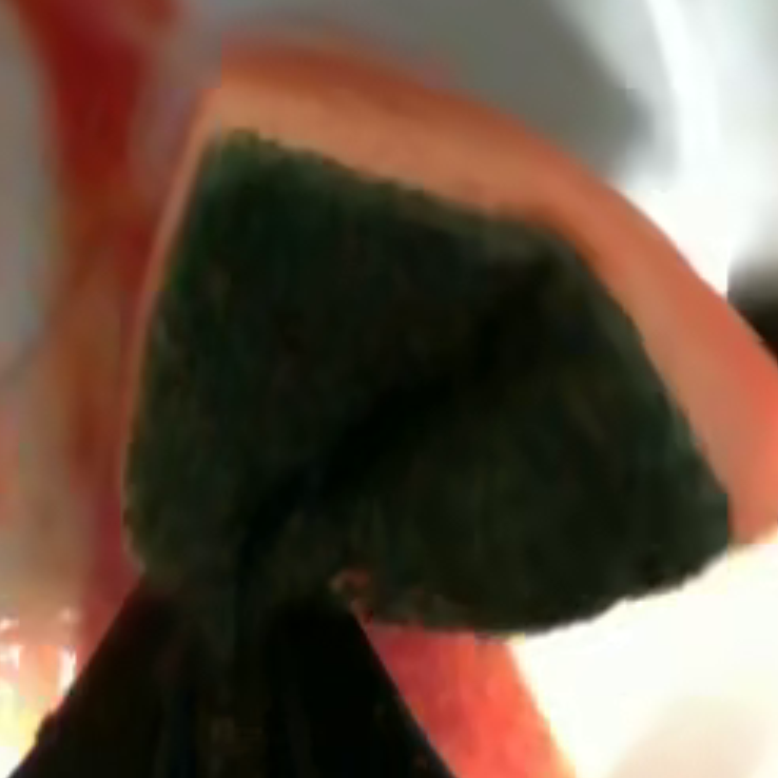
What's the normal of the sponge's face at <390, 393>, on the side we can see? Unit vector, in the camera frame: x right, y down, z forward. (0.21, 0.32, -0.92)
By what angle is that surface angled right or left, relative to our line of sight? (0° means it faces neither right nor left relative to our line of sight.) Right by 13°.
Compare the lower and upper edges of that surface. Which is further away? Lower.
